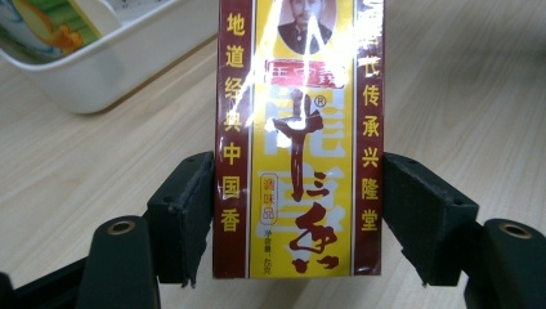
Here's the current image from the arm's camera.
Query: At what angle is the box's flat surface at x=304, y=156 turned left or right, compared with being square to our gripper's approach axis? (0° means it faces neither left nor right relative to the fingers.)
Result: 6 deg right
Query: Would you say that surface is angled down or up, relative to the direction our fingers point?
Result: Up
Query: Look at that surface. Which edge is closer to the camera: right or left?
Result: Left
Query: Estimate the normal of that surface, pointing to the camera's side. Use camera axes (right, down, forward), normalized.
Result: x=0.09, y=-0.08, z=-0.99
